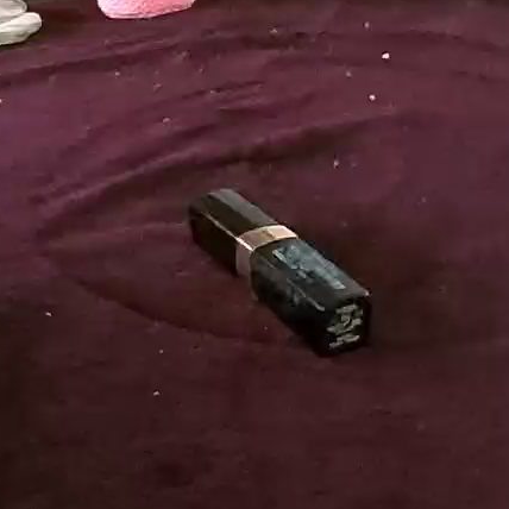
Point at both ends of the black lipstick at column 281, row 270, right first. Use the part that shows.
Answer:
column 363, row 345 and column 194, row 200
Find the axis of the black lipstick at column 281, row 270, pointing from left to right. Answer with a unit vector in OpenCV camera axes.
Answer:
(0.52, 0.43, -0.74)
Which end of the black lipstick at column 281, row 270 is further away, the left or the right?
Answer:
The left end
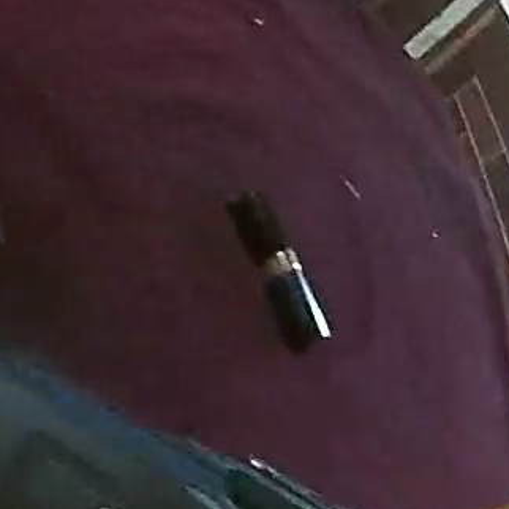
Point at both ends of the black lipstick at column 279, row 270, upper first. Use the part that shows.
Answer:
column 240, row 194 and column 315, row 347
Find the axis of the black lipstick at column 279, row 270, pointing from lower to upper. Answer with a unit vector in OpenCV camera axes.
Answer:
(-0.48, -0.87, 0.12)
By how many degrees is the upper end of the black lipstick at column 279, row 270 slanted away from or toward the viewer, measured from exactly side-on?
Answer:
Away from the viewer by 5 degrees
